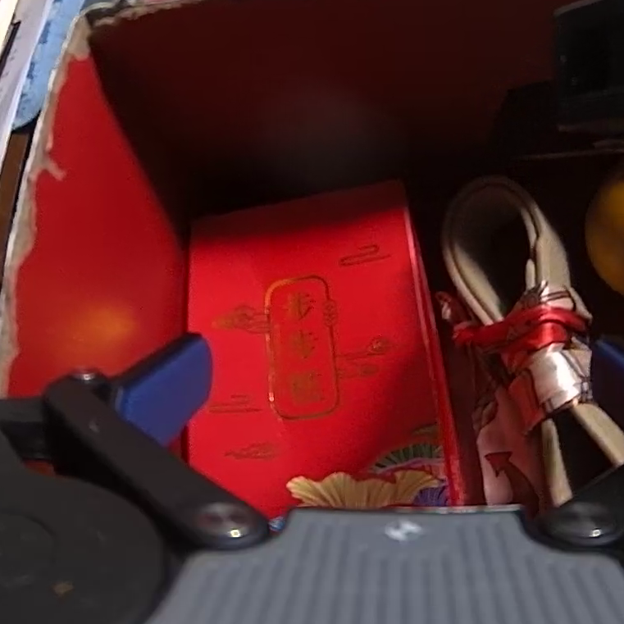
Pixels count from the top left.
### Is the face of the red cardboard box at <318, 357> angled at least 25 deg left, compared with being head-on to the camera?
no

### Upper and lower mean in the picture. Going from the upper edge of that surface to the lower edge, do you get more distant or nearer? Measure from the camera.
nearer

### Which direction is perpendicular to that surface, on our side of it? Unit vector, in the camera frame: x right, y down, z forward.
x=-0.28, y=-0.31, z=-0.91

